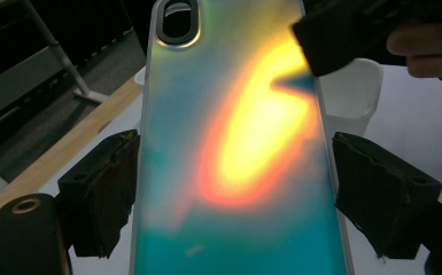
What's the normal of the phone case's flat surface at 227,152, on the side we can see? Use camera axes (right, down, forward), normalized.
[-0.03, -0.26, -0.96]
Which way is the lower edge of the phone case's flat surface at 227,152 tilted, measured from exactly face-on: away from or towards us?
towards us
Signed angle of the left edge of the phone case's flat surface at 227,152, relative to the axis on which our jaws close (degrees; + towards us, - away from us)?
-4
